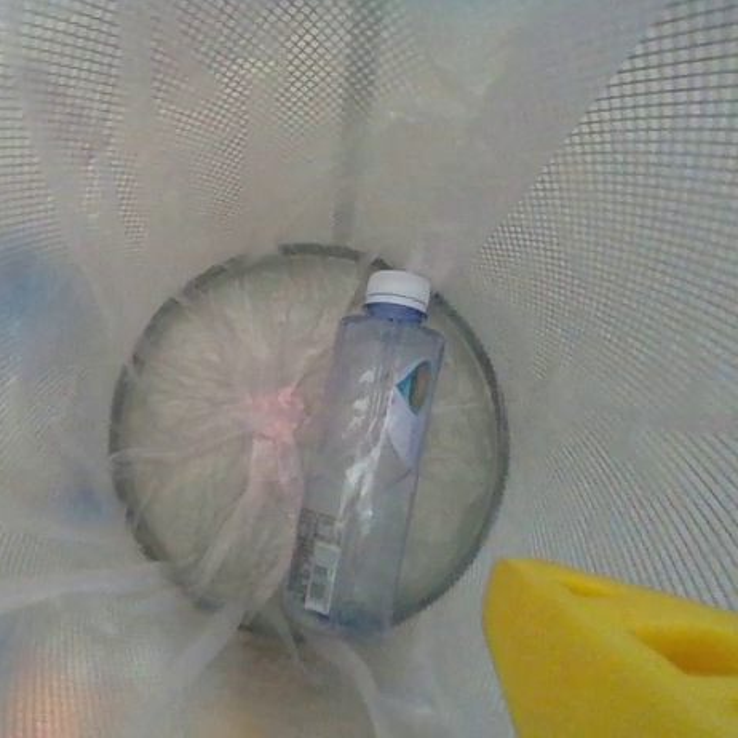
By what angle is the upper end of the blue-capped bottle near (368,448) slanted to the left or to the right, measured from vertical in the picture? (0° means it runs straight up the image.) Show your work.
Ends: upper (398,271); lower (335,634)
Result: 10° right
